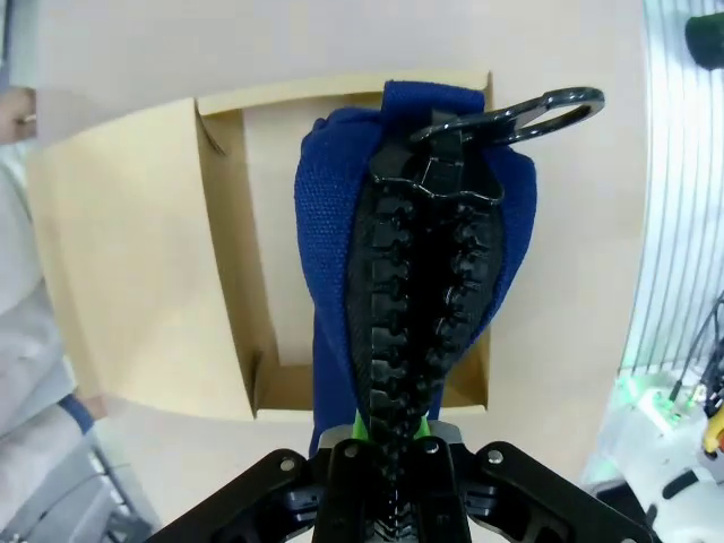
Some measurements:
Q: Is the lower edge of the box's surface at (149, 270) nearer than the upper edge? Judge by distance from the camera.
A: no
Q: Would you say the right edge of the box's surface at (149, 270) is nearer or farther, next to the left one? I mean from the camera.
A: nearer
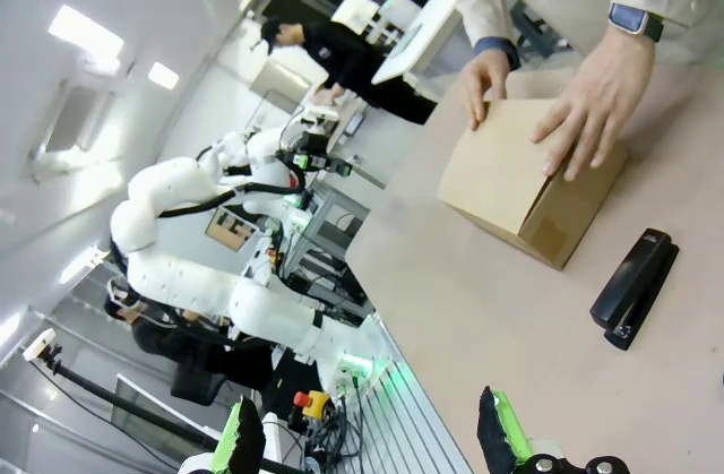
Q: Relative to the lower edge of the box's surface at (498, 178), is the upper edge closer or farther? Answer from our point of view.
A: farther
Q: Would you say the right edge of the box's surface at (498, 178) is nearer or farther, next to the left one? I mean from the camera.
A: nearer
